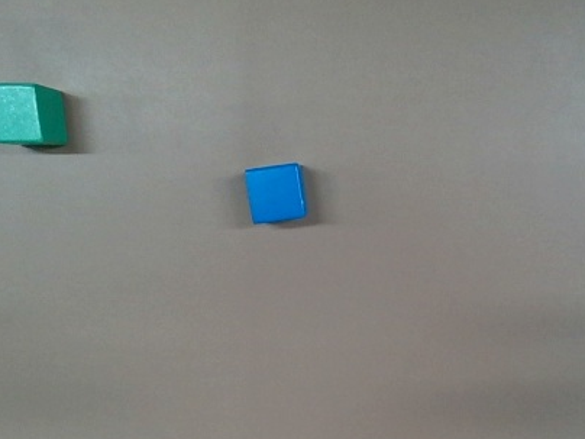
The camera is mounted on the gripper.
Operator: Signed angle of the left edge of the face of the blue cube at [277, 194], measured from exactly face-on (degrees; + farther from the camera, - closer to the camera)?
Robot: 9
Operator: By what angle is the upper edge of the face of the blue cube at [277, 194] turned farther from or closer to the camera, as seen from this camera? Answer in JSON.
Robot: {"direction": "closer", "degrees": 1}
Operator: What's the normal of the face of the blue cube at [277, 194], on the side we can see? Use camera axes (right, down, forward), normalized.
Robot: x=-0.13, y=0.05, z=-0.99
